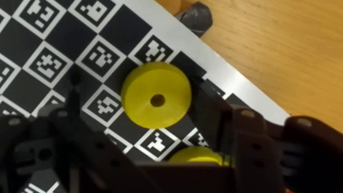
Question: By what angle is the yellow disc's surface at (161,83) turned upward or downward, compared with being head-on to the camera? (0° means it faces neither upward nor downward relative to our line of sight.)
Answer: 25 deg downward

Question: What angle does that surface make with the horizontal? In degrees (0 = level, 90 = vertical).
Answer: 0 deg

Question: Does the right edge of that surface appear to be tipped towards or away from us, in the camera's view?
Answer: away from us

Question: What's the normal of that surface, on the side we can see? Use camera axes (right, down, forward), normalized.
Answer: (0.27, 0.44, -0.86)

